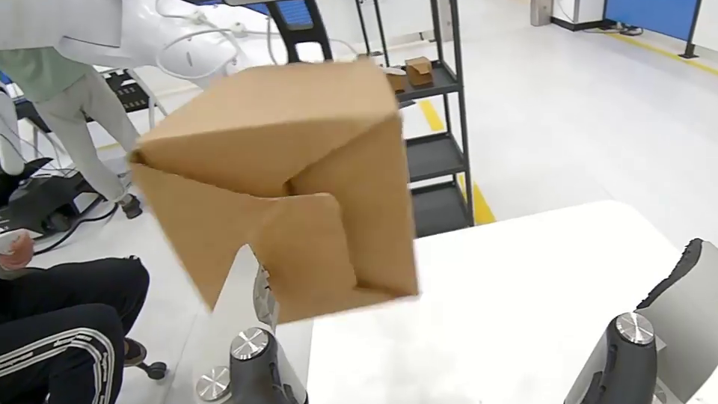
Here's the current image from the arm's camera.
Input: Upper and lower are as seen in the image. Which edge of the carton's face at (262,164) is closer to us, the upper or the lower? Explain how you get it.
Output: Normal (right, down, forward): x=0.03, y=0.44, z=-0.90
Result: upper
